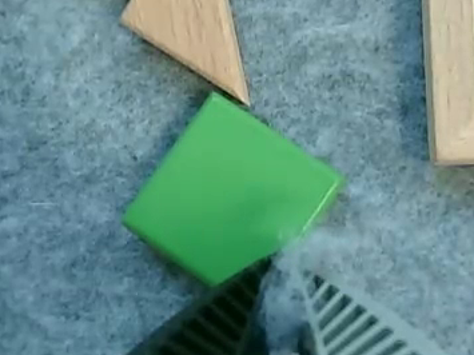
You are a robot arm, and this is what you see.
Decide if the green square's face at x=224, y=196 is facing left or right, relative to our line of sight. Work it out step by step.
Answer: Normal (right, down, forward): x=-0.18, y=-0.11, z=-0.98
Result: Left.
